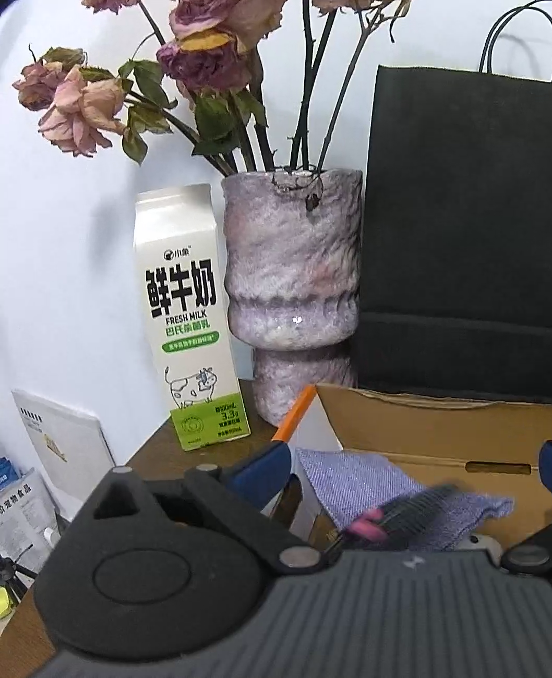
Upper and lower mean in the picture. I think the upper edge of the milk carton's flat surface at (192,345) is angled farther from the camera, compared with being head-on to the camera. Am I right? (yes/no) no
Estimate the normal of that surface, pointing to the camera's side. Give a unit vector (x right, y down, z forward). x=0.23, y=0.34, z=-0.91
